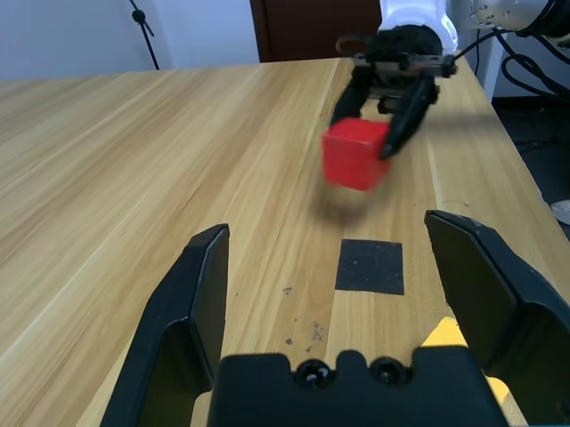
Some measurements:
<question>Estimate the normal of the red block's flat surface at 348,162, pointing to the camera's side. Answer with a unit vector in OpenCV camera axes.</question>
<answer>[-0.61, 0.51, -0.61]</answer>
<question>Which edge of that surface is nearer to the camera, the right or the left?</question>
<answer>the right edge</answer>
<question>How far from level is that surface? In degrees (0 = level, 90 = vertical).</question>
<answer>87°</answer>
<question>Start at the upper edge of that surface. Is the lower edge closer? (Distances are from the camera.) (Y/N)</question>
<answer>N</answer>
